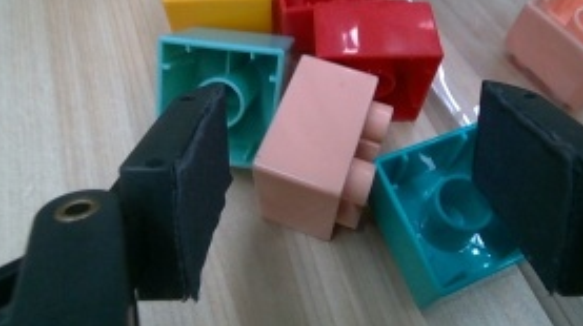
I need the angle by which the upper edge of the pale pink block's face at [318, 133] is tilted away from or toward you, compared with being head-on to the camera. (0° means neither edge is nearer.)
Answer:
Away by 26 degrees
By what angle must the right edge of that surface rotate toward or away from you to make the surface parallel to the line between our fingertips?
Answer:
Turn it toward me by 2 degrees
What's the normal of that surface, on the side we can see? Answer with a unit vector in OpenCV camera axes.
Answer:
x=0.00, y=-0.39, z=-0.92
